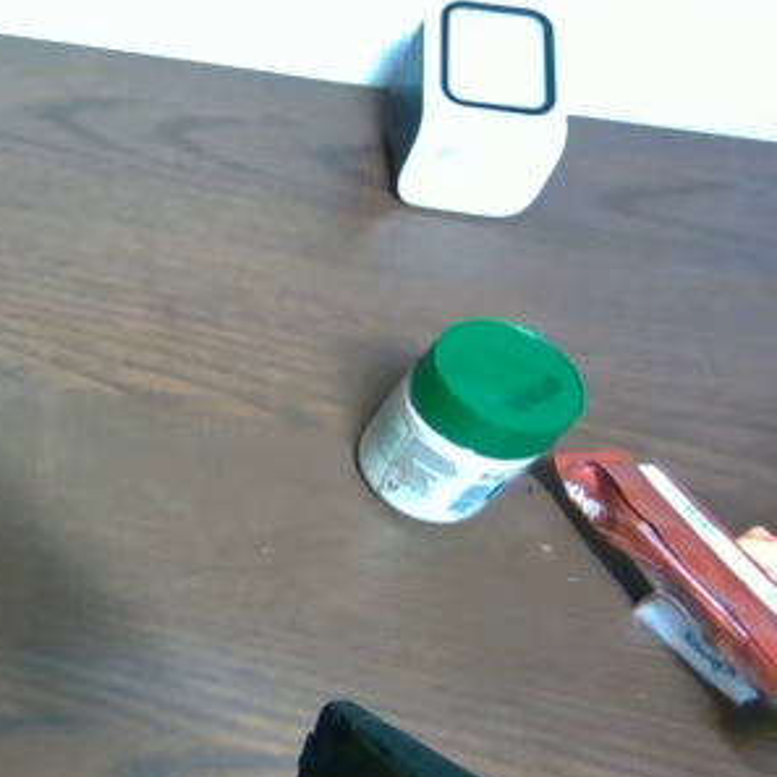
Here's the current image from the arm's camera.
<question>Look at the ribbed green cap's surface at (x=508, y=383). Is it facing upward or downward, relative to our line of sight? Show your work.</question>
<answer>Normal (right, down, forward): (0.40, -0.59, -0.70)
Result: up</answer>
